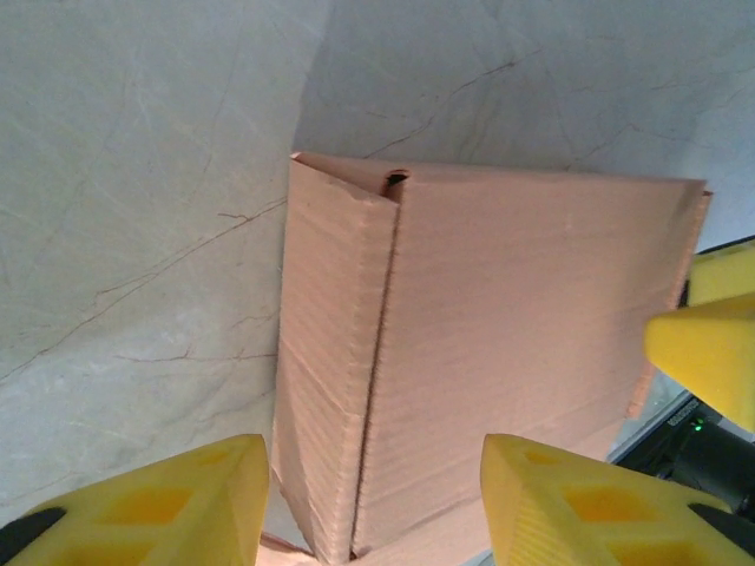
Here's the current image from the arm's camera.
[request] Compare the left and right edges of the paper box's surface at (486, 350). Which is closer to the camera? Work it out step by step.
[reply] Normal (right, down, forward): x=0.58, y=0.33, z=-0.75
Result: the left edge
